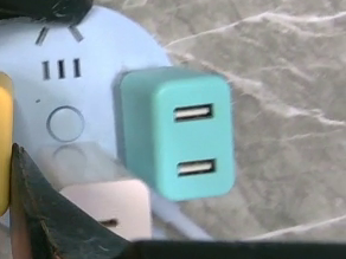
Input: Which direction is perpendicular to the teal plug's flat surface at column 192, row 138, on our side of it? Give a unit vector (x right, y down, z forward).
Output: (0.36, 0.18, -0.91)
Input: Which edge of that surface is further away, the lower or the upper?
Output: lower
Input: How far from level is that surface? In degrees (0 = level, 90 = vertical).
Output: 1 degree
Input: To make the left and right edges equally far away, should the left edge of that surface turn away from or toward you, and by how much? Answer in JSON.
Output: {"turn": "away", "degrees": 24}
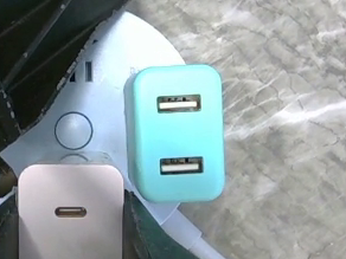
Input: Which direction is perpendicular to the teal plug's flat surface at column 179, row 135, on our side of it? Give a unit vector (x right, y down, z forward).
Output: (0.12, -0.02, -0.99)
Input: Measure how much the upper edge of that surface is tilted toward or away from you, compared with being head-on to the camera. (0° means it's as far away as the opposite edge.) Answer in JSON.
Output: {"direction": "none", "degrees": 0}
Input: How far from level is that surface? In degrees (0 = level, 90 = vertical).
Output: 3 degrees
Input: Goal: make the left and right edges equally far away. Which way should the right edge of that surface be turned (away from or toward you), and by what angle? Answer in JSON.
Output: {"turn": "toward", "degrees": 8}
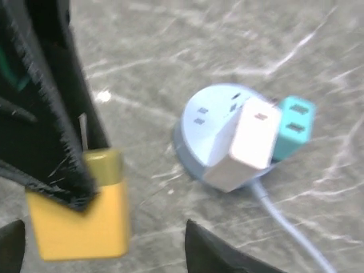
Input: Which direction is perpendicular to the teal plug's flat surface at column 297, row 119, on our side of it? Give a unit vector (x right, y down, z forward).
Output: (0.25, -0.45, -0.86)
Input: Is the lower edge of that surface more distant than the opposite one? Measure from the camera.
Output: nope
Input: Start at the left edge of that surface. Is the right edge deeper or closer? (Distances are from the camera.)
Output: deeper
